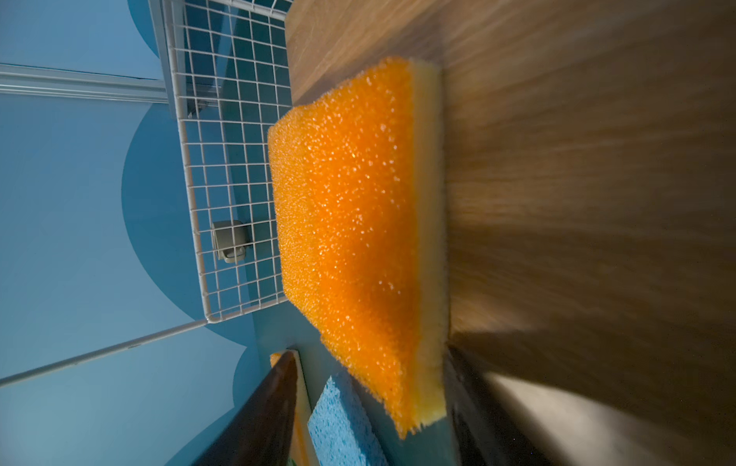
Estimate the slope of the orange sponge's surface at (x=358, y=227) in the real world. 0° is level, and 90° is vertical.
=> 1 degree
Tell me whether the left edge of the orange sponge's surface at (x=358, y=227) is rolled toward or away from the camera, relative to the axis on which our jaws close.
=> away
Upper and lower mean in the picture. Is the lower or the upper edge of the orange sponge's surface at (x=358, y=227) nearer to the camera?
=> upper
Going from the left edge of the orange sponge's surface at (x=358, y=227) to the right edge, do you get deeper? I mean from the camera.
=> no
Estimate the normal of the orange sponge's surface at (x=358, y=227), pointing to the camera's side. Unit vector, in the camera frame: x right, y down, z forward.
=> (-0.81, 0.18, -0.56)
